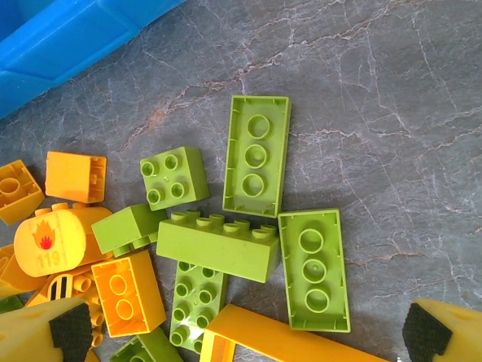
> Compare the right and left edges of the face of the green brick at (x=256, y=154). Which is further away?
left
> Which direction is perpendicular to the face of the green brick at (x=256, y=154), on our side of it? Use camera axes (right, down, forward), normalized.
[-0.37, 0.03, -0.93]
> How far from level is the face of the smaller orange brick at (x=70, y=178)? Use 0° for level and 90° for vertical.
0 degrees
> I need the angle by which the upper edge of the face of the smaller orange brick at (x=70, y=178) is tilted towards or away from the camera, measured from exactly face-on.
2 degrees towards
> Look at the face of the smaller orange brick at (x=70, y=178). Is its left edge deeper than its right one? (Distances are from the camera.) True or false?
true
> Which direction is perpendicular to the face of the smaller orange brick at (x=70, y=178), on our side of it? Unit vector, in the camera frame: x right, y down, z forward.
[-0.34, 0.03, -0.94]
